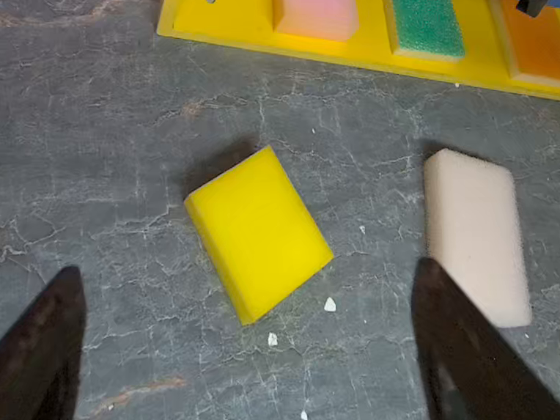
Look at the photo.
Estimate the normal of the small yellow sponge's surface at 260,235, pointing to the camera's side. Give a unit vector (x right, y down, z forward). x=0.31, y=-0.21, z=-0.93
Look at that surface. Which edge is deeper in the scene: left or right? Right.
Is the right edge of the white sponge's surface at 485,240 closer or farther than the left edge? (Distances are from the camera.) Farther.
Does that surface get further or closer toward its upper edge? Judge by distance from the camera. Further.
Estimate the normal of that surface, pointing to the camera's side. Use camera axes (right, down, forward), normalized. x=0.29, y=-0.22, z=-0.93
